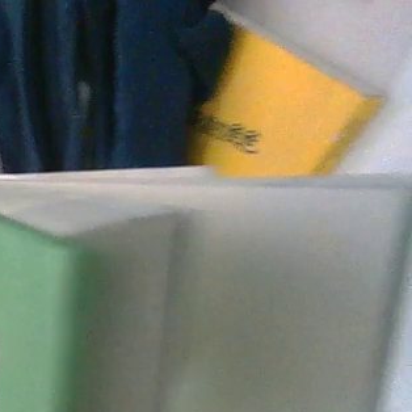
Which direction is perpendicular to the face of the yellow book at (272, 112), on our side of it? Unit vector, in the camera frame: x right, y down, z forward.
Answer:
x=-0.71, y=-0.04, z=-0.70
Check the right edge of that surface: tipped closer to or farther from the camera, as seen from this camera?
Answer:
closer
